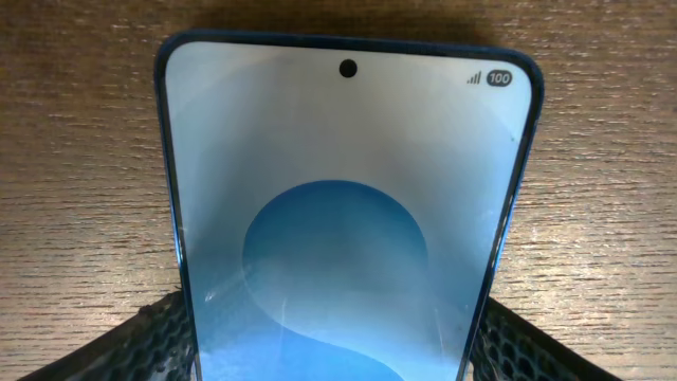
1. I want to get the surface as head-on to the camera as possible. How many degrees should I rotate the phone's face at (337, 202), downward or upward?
Turn it upward by 23 degrees.
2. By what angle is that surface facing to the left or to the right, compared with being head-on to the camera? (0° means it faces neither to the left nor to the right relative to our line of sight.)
To the left by 1 degree.
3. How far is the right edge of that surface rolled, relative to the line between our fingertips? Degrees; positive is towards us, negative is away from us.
1
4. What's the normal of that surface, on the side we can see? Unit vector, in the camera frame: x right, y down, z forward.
x=-0.02, y=0.36, z=-0.93
